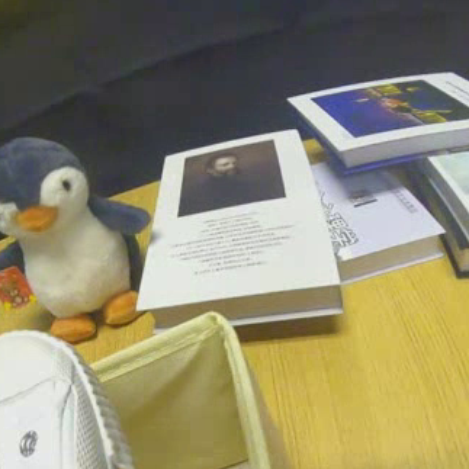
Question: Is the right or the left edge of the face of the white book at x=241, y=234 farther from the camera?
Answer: The left edge.

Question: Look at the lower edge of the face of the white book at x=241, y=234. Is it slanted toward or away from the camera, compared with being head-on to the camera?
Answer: Toward the camera.

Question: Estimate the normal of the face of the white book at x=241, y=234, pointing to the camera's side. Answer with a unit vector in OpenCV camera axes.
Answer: (-0.29, -0.74, -0.61)

